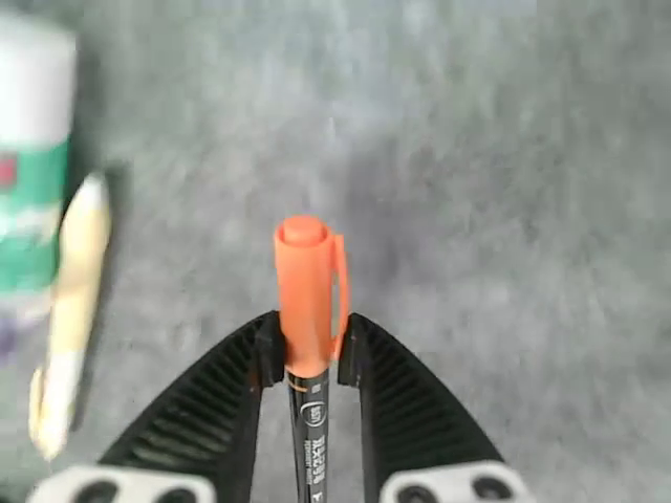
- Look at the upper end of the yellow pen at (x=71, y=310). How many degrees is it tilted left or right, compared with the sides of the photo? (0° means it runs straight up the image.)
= right by 11 degrees
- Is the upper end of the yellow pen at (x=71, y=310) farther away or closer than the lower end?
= closer
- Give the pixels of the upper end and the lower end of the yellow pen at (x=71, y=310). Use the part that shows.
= (x=99, y=175) and (x=43, y=460)
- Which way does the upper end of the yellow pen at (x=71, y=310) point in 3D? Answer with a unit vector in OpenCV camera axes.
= x=0.43, y=-0.71, z=-0.56
